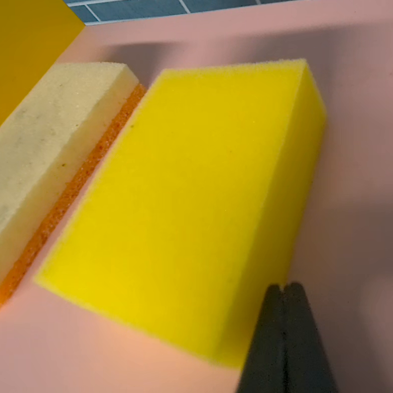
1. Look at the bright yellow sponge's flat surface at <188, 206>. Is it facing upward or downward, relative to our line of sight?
up
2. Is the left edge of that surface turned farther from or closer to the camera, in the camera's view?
farther
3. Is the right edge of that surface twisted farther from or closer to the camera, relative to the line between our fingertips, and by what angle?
20 degrees closer
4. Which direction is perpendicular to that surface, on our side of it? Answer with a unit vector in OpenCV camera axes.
[-0.51, -0.43, -0.75]
